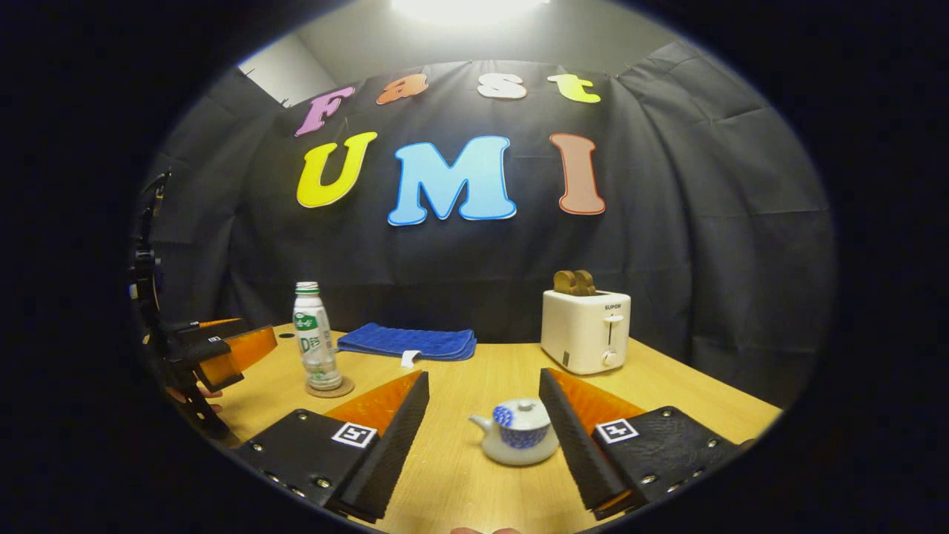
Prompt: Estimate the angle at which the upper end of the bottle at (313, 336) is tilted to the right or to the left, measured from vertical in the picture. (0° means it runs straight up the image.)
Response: 12 degrees to the left

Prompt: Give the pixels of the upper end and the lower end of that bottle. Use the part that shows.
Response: (306, 281) and (328, 389)

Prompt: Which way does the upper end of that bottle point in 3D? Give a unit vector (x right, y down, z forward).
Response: (-0.02, -1.00, 0.00)

